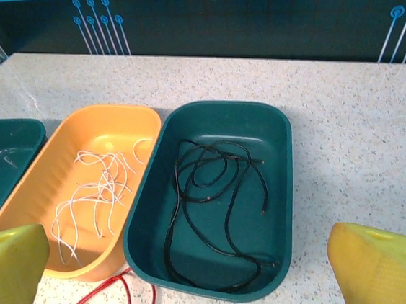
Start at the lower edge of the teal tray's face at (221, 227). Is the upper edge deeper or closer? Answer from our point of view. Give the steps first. Normal (right, down, forward): x=-0.14, y=-0.61, z=-0.78
Result: Deeper.
